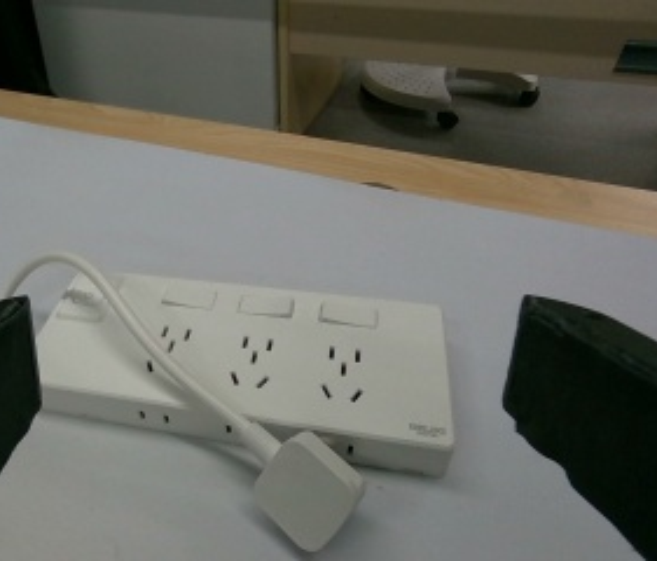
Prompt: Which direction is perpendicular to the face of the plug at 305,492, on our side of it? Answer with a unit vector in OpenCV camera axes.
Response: x=-0.34, y=0.03, z=-0.94

